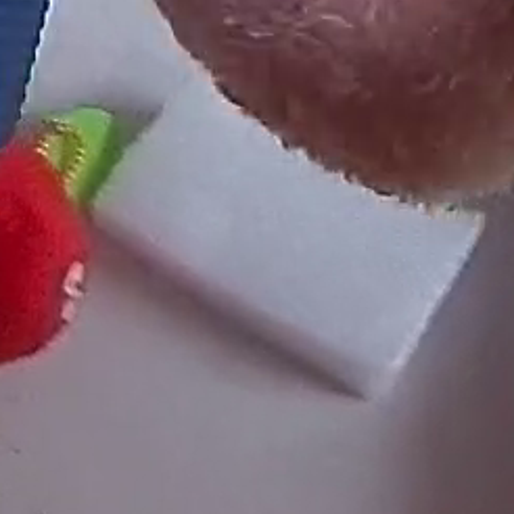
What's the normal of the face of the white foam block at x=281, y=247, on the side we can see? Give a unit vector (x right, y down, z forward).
[0.07, -0.29, -0.95]

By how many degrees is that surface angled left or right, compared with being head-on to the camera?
5 degrees right

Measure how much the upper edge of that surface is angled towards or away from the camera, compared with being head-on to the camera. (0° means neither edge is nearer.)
18 degrees away

